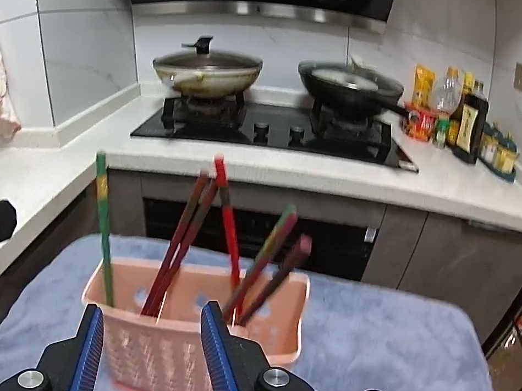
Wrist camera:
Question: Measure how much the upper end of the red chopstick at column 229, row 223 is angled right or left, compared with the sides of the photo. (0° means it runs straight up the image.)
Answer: 8° left

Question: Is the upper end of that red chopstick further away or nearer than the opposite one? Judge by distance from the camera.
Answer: Nearer

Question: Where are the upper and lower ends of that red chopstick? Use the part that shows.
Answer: column 218, row 156 and column 238, row 290

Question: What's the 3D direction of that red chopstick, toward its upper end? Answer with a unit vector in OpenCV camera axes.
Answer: [-0.10, -0.92, -0.39]

